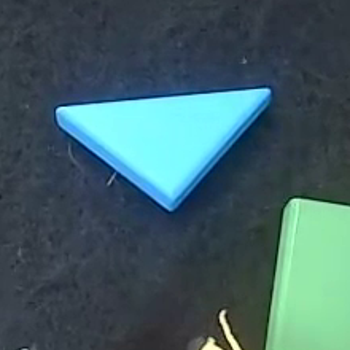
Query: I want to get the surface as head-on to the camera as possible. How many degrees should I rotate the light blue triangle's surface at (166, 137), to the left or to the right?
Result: Turn it right by 1°.
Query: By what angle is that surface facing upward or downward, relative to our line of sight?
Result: Up by 26°.
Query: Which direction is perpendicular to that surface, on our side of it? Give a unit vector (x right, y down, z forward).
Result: [0.00, -0.39, -0.92]
